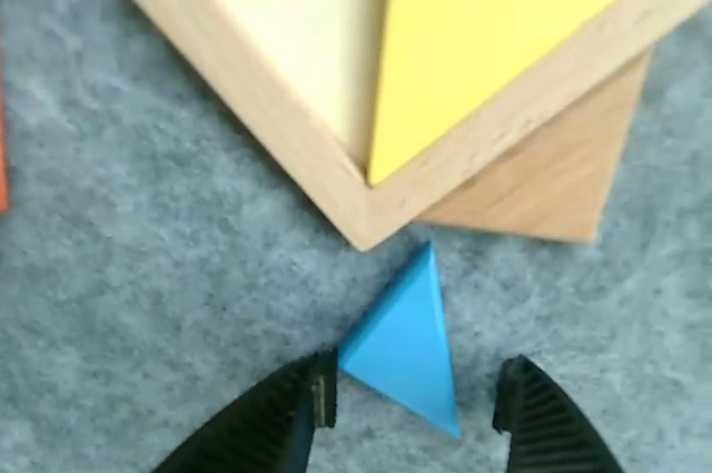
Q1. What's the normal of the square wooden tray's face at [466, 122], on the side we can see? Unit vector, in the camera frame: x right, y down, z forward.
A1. x=-0.07, y=0.38, z=-0.92

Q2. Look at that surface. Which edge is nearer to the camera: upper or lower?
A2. upper

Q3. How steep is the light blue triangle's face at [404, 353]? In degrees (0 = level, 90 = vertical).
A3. 7°

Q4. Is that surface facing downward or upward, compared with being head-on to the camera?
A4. down

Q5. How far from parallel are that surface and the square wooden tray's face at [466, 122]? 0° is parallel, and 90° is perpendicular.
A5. 8°

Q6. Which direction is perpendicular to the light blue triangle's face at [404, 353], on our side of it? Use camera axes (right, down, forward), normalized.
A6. x=-0.12, y=0.26, z=-0.96

